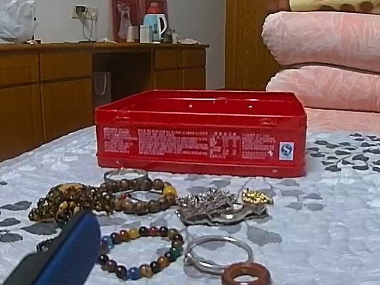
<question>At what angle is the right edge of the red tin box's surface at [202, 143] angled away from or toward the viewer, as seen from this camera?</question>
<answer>toward by 11°</answer>
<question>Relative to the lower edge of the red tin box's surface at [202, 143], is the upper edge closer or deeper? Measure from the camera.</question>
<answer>closer</answer>
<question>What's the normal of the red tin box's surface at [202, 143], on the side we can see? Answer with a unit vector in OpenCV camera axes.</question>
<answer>(-0.21, 0.22, -0.95)</answer>
